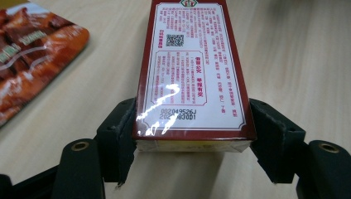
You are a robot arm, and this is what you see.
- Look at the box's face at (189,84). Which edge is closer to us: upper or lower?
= the lower edge
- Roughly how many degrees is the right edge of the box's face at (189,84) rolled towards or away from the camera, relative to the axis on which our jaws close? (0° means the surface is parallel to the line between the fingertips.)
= 0°
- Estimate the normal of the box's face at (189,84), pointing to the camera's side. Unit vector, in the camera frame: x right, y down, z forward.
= [0.01, -0.51, -0.86]
